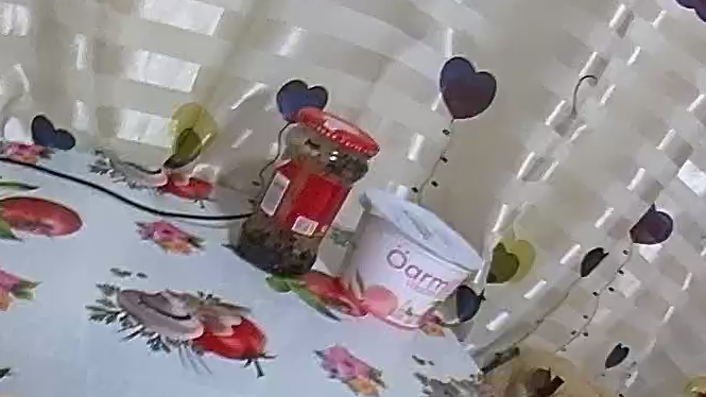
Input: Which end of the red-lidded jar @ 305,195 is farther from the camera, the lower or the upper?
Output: Lower.
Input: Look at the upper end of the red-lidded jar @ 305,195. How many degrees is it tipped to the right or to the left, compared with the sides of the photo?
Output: Right by 27°.
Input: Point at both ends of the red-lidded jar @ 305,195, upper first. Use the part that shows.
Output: 344,120 and 267,271
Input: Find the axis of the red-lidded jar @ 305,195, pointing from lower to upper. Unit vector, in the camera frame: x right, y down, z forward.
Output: (0.46, -0.85, -0.25)
